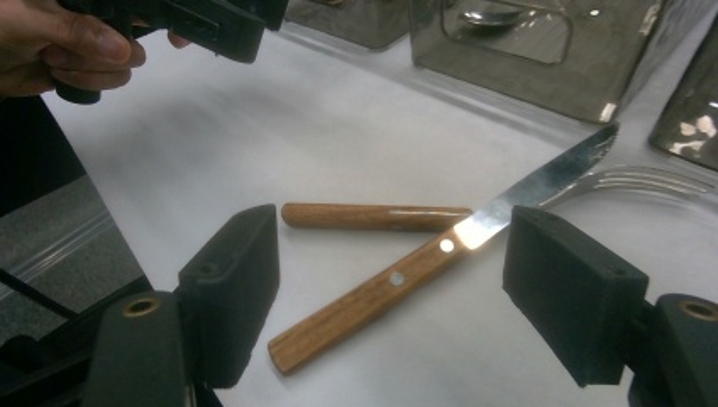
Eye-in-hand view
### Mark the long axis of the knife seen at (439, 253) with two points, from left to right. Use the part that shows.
(274, 363) and (622, 130)

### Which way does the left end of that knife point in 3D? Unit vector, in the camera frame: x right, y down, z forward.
x=-0.84, y=0.50, z=-0.21

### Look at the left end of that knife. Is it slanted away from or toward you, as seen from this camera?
toward me

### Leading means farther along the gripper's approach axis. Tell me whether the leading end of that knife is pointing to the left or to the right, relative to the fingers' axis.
to the right

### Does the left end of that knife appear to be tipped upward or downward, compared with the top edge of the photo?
downward

